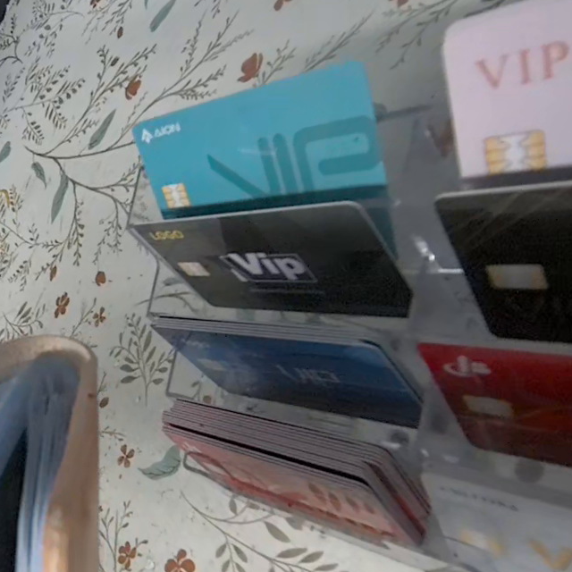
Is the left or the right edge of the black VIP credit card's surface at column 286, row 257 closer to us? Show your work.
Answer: Normal (right, down, forward): [-0.34, 0.84, -0.43]
Result: the right edge
